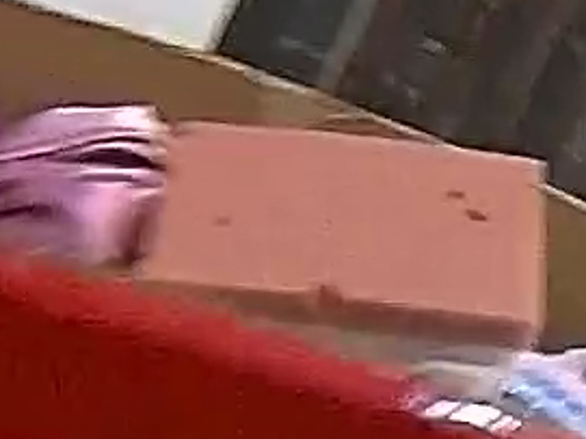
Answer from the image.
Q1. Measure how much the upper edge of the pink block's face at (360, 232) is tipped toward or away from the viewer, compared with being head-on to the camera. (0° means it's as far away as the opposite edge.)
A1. 50 deg away

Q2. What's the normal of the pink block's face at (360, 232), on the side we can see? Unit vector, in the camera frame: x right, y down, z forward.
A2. x=0.13, y=-0.76, z=-0.64

